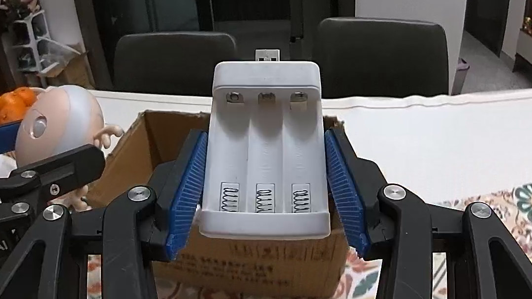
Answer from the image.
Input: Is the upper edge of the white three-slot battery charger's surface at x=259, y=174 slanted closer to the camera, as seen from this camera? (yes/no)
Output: no
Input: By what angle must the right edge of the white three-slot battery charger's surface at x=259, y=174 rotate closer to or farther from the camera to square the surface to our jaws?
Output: turn it farther from the camera by 2°
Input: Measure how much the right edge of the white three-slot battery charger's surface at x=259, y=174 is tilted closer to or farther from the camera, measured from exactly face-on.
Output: closer by 3°
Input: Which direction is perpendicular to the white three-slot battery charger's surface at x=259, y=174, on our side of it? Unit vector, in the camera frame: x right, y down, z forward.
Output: x=-0.03, y=-0.35, z=-0.94
